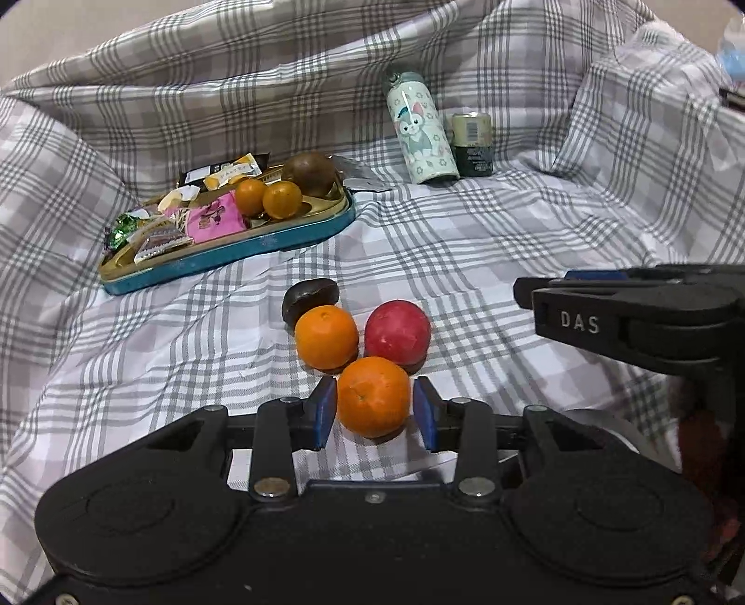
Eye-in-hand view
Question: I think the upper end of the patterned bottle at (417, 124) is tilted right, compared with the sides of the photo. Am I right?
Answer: no

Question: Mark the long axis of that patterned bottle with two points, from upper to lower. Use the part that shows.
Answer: (396, 66) and (435, 184)

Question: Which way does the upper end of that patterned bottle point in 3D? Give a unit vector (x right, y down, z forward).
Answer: (-0.23, -0.97, 0.01)

